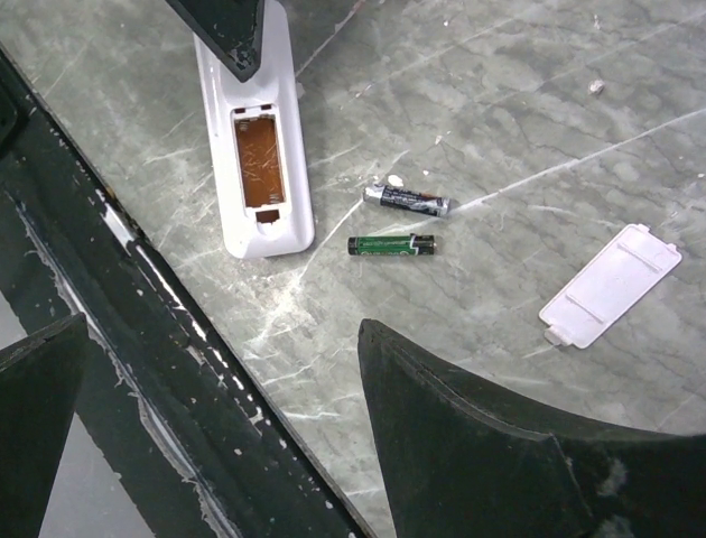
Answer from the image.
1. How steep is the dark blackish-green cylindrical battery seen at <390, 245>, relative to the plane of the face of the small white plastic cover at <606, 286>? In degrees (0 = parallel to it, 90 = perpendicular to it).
2°.
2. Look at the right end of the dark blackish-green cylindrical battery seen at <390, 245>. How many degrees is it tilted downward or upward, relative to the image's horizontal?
1° upward.
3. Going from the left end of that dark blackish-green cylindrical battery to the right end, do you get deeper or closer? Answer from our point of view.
Closer.
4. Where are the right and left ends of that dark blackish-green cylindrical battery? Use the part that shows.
<435, 244> and <347, 246>
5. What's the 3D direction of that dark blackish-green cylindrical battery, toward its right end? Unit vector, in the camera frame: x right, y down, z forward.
(0.97, 0.00, -0.25)
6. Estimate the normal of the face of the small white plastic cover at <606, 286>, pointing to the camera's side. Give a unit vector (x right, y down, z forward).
(-0.22, -0.01, -0.97)
